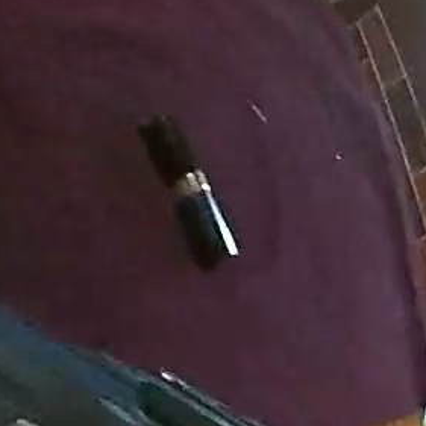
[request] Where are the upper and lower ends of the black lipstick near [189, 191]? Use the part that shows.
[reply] [151, 118] and [223, 265]
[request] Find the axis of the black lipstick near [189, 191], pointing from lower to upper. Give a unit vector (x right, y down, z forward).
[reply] [-0.48, -0.88, 0.06]
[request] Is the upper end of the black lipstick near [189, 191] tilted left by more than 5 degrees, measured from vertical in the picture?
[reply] yep
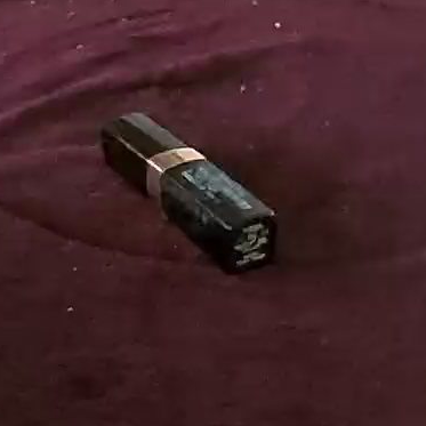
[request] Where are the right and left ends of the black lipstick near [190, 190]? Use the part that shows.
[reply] [268, 262] and [107, 123]
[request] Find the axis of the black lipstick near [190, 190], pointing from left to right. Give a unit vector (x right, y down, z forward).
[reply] [0.55, 0.48, -0.68]
